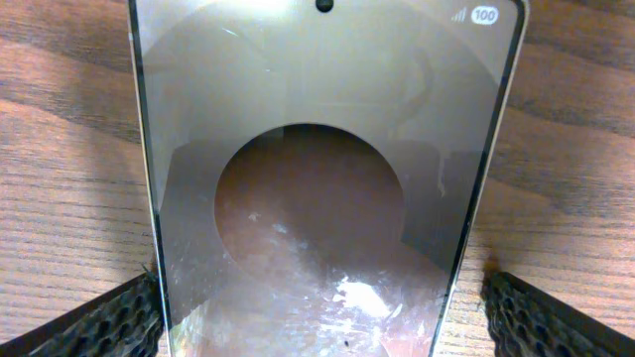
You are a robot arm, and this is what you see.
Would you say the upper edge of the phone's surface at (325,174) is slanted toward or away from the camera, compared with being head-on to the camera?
Toward the camera.
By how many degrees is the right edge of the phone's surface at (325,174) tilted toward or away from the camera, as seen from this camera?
Away from the camera by 3°.
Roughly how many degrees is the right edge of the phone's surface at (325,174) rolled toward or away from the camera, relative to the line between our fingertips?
Away from the camera by 2°.
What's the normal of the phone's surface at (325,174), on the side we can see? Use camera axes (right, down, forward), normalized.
x=0.02, y=0.39, z=-0.92
